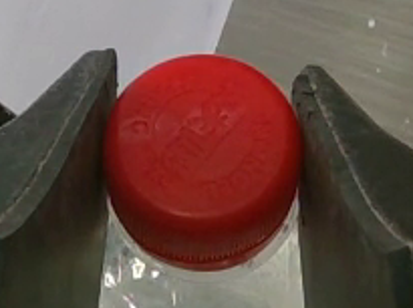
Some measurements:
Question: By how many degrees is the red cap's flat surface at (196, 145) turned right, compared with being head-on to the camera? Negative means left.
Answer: -5

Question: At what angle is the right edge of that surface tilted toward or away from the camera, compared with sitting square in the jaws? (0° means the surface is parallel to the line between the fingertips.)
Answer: toward by 3°

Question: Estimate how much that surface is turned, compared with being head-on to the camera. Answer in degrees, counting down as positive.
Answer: -24

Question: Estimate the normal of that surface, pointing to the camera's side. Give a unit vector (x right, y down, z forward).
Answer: x=-0.06, y=-0.40, z=-0.91

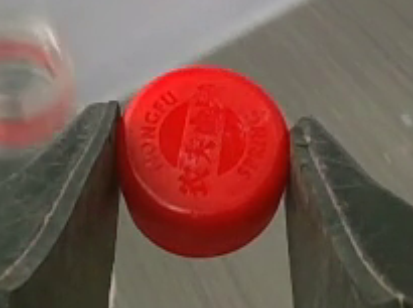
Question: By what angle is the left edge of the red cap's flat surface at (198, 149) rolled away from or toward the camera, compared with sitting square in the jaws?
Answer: toward by 2°

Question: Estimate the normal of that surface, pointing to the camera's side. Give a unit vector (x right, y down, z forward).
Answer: x=0.04, y=-0.40, z=-0.92

